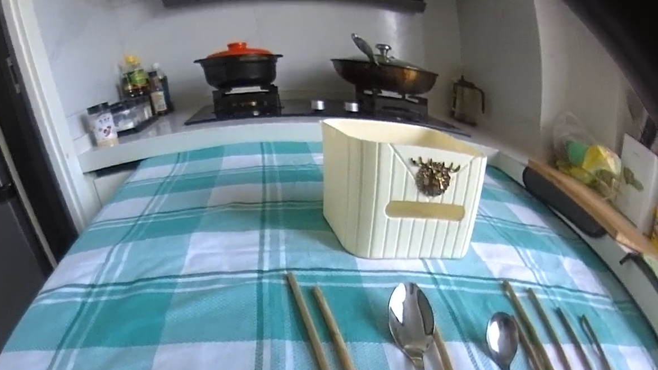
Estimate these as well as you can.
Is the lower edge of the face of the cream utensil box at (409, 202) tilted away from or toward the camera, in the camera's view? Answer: away from the camera
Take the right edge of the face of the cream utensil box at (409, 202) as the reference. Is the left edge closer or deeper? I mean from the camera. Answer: closer
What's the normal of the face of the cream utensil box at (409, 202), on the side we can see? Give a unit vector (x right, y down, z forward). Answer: (0.27, 0.34, -0.90)
